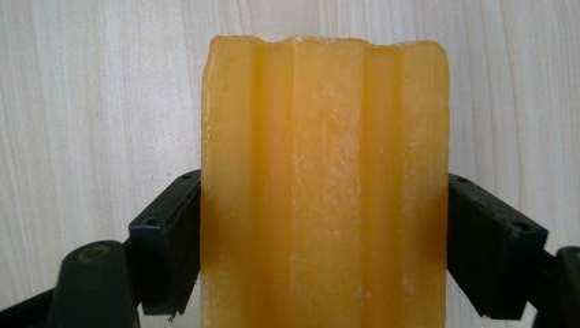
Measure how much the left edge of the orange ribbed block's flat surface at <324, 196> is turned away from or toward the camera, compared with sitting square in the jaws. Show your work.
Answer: Normal (right, down, forward): (0.00, 0.02, -1.00)
Line between the fingertips: (1.00, 0.01, 0.01)
Result: 0°
